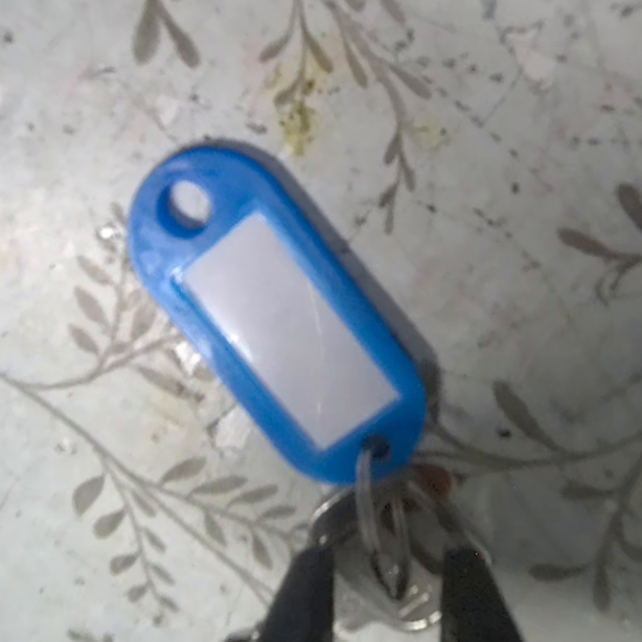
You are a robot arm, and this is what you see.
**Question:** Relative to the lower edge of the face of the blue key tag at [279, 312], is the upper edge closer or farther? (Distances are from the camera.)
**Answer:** closer

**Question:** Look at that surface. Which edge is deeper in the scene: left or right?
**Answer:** the left edge

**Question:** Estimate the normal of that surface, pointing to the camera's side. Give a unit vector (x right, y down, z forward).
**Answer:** (-0.14, 0.40, -0.91)

